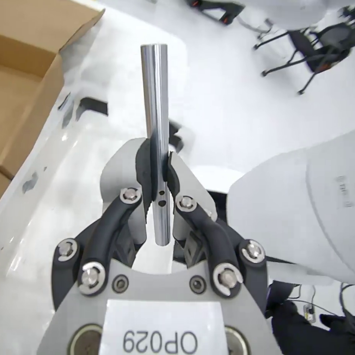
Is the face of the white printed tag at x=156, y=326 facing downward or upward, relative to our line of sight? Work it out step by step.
Normal (right, down, forward): (0.06, -0.73, -0.68)
Result: up
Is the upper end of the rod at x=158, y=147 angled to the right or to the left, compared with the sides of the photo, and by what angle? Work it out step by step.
Ends: upper x=154, y=44; lower x=163, y=245
Result: left by 3°
